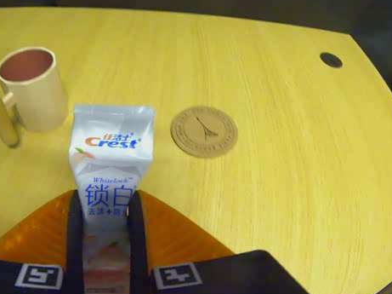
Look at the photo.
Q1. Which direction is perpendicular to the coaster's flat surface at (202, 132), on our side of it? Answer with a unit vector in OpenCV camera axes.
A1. [0.16, -0.51, -0.84]

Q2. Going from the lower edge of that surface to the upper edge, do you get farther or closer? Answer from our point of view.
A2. Farther.

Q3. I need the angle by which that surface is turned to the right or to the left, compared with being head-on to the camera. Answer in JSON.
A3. {"direction": "right", "degrees": 12}

